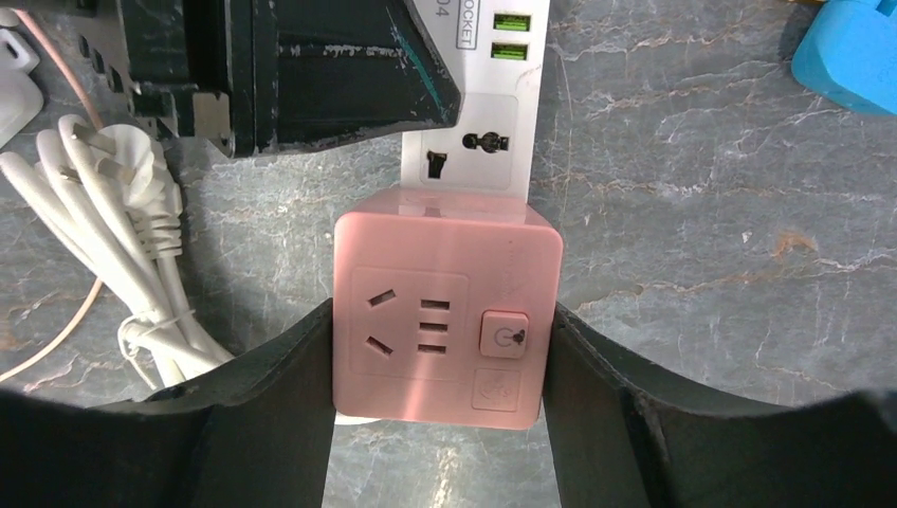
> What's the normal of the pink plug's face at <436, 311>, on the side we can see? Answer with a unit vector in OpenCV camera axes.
(-0.01, 0.21, -0.98)
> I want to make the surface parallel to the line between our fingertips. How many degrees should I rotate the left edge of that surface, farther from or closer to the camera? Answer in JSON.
{"turn": "closer", "degrees": 1}
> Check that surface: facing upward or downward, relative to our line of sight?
Down
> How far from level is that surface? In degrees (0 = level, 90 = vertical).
4 degrees
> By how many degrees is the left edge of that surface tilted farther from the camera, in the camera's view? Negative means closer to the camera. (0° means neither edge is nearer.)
2
